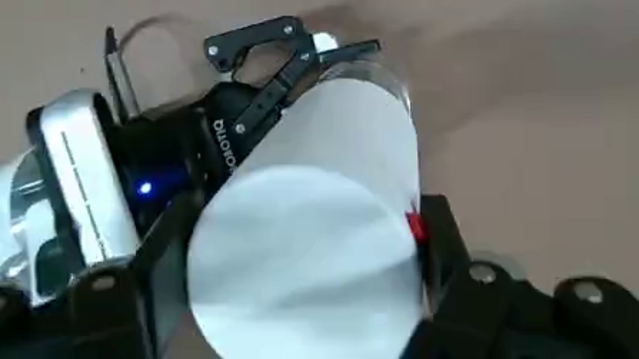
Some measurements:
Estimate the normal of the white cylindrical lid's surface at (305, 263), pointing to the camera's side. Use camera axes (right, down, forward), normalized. [-0.13, 0.38, -0.92]
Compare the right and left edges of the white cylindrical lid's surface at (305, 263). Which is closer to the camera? right
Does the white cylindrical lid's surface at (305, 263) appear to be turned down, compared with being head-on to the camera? yep
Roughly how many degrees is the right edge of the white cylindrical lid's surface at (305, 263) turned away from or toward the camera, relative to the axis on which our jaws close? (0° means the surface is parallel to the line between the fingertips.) 5° toward
